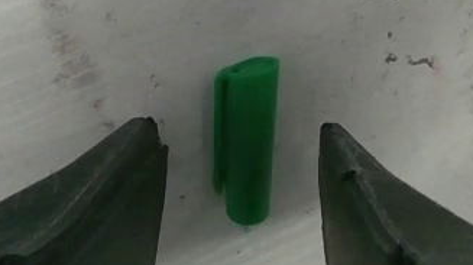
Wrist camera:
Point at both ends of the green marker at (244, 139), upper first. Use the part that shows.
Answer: (246, 56) and (241, 225)
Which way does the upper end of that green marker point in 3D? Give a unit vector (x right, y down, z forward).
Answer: x=0.02, y=-0.88, z=-0.48
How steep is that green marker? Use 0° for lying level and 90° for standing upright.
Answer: 4 degrees
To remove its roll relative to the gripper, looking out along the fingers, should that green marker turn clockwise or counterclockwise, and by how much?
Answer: turn it counterclockwise by 2 degrees
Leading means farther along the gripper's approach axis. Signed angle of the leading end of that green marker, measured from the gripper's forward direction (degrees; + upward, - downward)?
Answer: 62
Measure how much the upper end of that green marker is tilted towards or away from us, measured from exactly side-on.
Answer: towards us by 30 degrees
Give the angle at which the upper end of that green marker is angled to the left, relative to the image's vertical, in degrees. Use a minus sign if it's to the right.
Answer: -2
